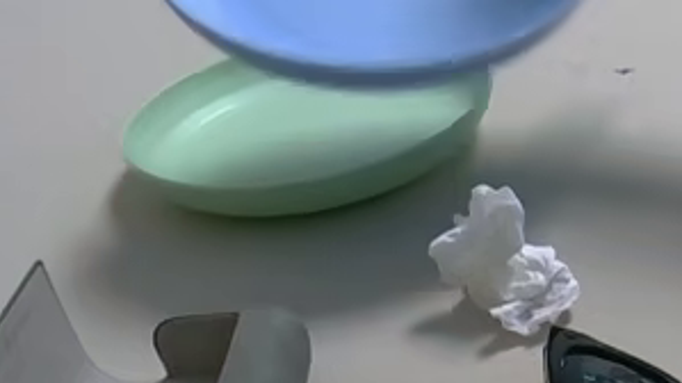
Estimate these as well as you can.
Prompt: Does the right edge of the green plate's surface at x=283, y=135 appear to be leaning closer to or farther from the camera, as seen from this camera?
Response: Closer.

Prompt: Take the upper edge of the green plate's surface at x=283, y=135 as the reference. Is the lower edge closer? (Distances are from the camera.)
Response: Yes.

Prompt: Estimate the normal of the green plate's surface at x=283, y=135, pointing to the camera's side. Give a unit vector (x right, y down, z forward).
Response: [-0.16, -0.88, -0.44]

